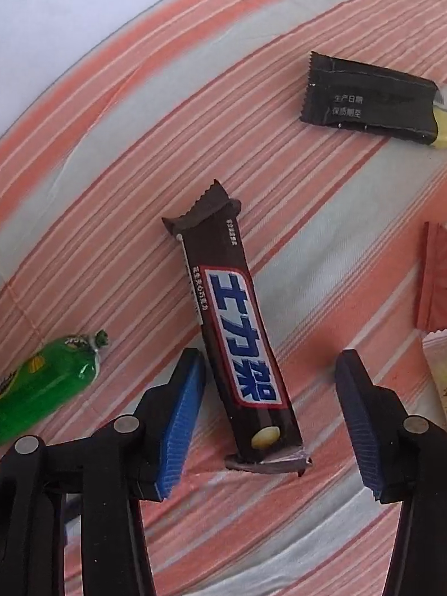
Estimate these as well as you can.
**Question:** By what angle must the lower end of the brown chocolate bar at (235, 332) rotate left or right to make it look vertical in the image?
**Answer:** Turn it 16° left.

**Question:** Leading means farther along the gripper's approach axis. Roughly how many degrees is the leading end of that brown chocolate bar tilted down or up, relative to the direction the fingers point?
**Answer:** 60° up.

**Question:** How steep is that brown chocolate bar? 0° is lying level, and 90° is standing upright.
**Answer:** 3°.

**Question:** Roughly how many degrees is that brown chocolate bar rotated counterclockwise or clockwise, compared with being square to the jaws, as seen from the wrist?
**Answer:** 19° counterclockwise.

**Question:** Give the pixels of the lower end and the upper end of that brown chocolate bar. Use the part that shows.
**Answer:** (279, 477) and (196, 185)

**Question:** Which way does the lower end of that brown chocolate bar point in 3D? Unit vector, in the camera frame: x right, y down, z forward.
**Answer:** (0.26, 0.95, -0.20)

